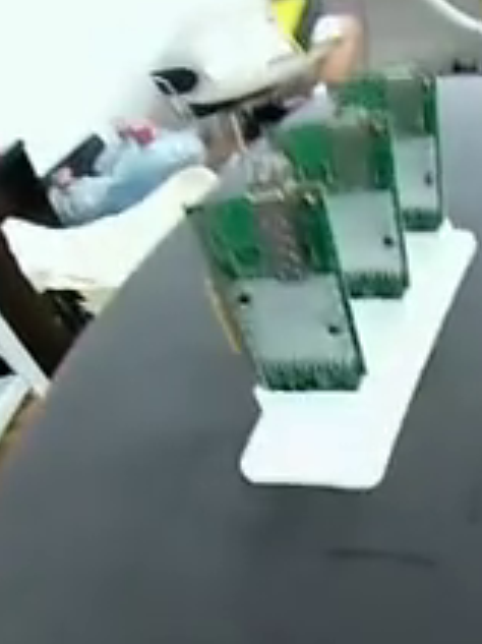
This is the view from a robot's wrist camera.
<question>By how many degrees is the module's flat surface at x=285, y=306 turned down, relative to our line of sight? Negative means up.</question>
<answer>40</answer>
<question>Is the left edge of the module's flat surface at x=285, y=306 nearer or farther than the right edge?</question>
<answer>Farther</answer>
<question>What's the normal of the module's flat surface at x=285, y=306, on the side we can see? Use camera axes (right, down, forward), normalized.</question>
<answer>x=-0.36, y=0.63, z=-0.69</answer>
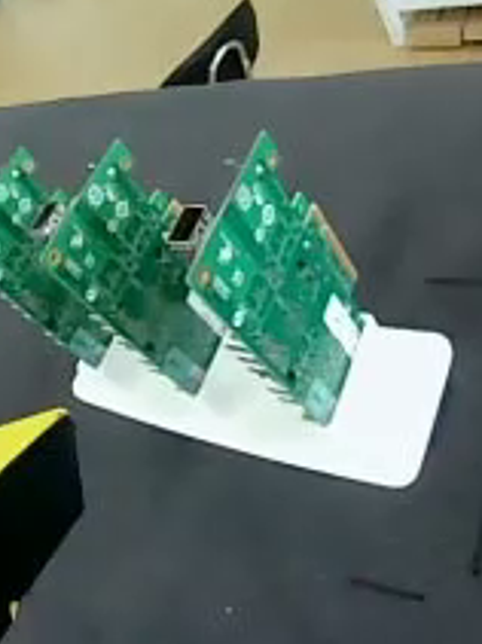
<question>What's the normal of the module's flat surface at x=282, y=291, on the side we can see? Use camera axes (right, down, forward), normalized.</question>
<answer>x=0.80, y=0.13, z=-0.58</answer>
